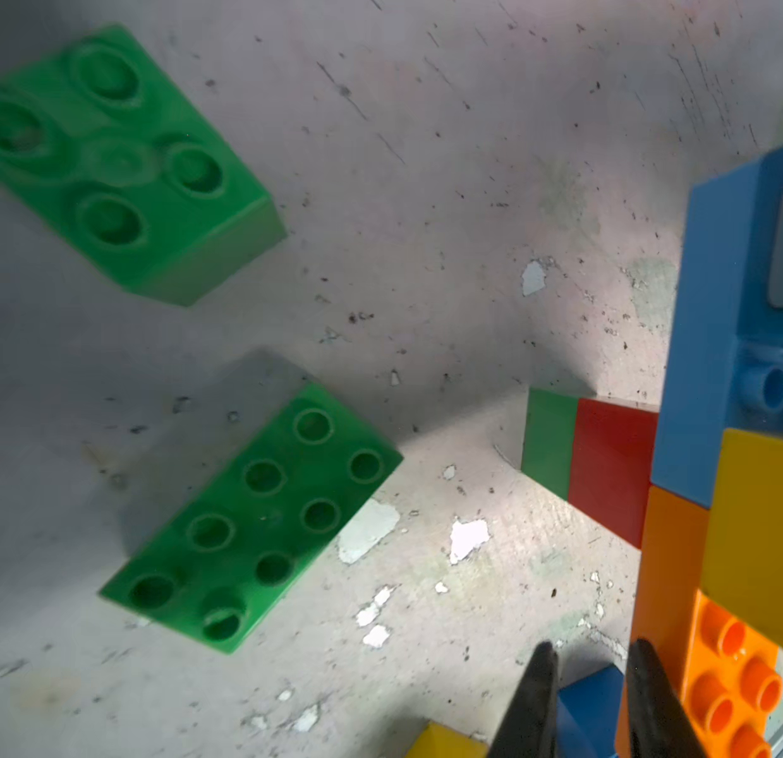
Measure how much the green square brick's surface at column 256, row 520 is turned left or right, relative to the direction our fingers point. Right by 30°
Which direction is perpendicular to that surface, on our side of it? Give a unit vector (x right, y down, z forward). x=0.05, y=0.00, z=-1.00
